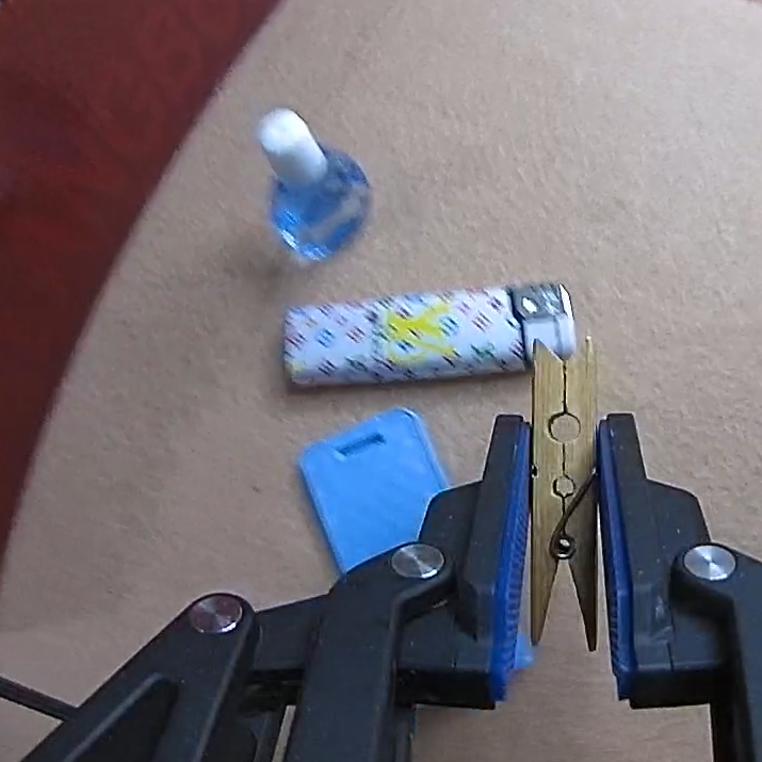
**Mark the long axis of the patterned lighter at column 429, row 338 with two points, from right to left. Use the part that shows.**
column 574, row 322 and column 283, row 351

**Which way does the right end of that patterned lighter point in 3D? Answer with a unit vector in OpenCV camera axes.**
(0.97, -0.09, -0.24)

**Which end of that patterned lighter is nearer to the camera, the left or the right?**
The right end.

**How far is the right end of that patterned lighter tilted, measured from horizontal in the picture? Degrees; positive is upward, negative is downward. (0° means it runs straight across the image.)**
6

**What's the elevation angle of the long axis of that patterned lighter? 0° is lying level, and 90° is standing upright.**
0°.

